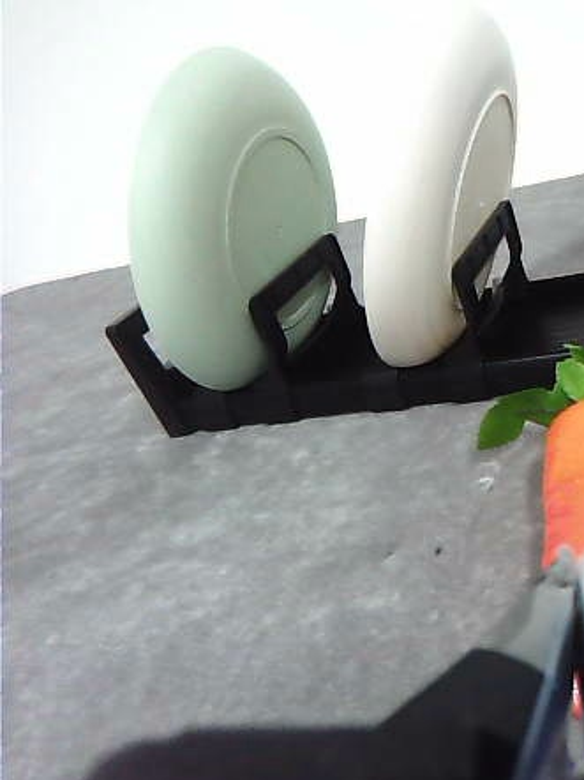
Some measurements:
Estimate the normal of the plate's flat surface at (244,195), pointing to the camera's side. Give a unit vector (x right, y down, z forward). (0.88, 0.14, -0.46)
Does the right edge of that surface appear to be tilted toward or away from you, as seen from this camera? away from me
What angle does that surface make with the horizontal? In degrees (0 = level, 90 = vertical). 73 degrees
